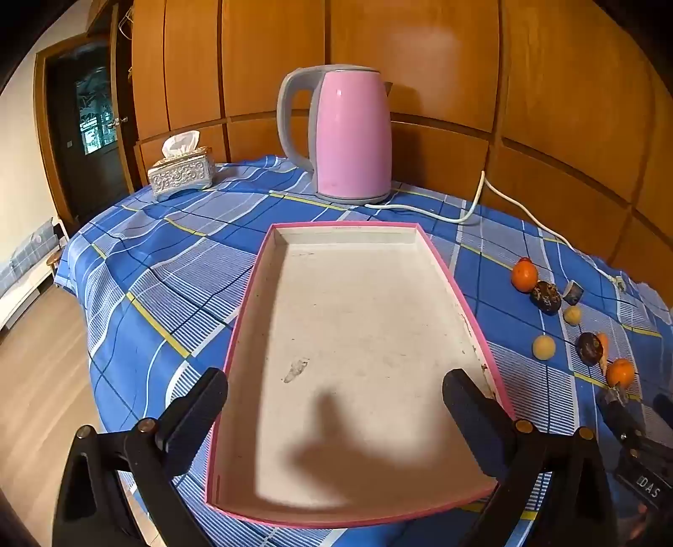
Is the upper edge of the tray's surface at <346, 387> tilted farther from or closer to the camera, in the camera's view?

Farther

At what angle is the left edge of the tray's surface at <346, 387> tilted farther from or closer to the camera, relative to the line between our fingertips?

1° farther

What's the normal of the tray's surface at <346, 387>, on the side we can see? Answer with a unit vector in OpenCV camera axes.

[0.01, -0.79, -0.61]

